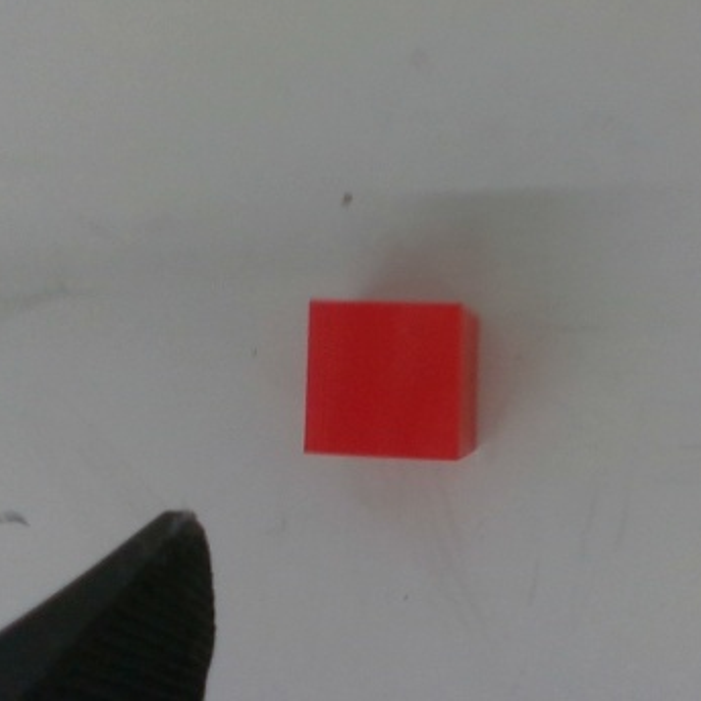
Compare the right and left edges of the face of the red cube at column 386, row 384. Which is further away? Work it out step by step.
Normal (right, down, forward): (-0.21, -0.07, -0.98)
Result: left
